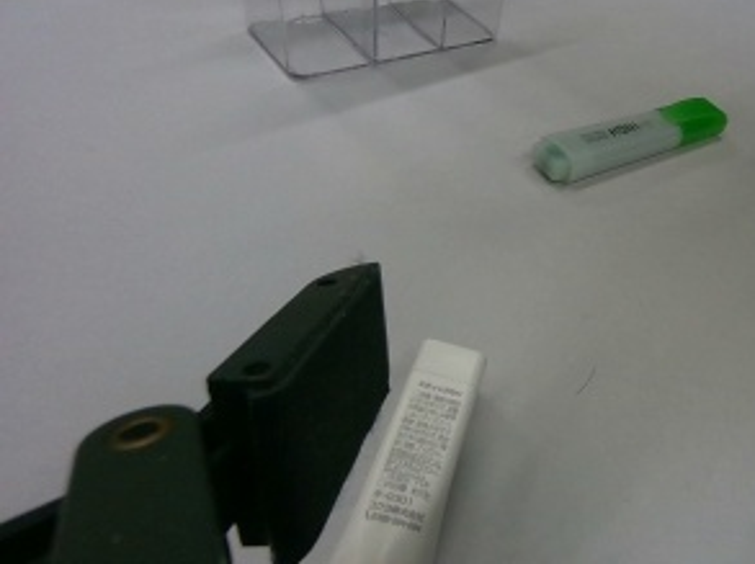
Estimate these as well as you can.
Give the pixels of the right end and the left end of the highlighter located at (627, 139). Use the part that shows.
(725, 109) and (536, 168)
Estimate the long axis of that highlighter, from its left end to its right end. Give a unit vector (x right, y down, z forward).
x=0.90, y=-0.35, z=0.27
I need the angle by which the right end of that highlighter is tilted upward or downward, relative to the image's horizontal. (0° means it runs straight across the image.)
17° up.
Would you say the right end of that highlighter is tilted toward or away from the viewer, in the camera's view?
Away.
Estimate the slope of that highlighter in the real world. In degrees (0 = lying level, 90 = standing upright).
0°.
